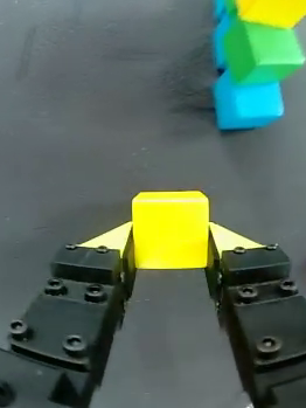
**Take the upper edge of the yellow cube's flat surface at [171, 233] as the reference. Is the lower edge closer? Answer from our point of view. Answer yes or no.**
no

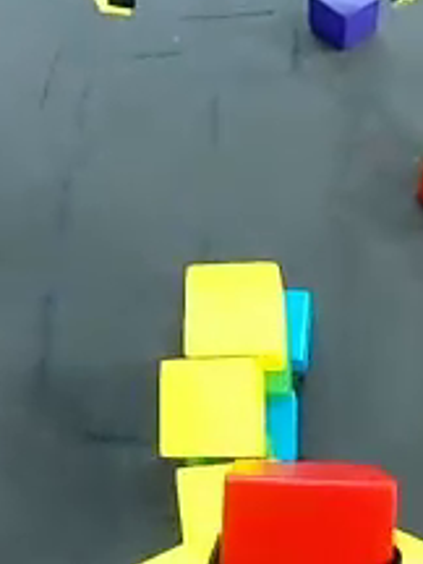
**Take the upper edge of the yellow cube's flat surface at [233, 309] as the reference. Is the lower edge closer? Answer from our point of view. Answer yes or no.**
yes

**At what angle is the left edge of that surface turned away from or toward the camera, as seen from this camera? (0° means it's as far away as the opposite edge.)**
away by 6°

